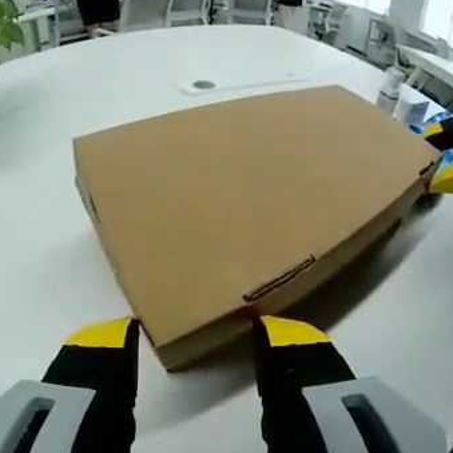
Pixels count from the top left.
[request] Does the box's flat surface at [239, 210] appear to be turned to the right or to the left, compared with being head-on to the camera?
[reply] To the right.
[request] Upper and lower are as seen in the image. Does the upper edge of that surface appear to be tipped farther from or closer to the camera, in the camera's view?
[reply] Farther from the camera.
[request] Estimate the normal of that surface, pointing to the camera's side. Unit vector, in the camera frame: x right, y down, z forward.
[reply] [0.11, -0.62, -0.78]
